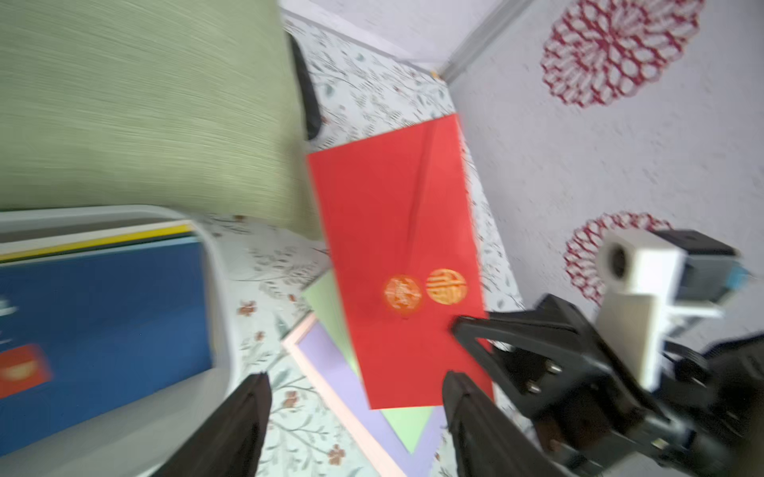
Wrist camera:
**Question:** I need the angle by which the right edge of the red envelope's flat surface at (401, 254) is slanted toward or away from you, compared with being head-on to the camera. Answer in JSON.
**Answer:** {"direction": "toward", "degrees": 7}

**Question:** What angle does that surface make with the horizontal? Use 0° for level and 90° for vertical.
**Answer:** 57°

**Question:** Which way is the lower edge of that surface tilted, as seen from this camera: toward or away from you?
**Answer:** away

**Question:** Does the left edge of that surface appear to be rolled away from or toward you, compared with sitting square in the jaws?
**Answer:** away

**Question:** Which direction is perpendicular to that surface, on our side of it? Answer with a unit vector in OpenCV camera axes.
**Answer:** [-0.19, 0.20, -0.96]

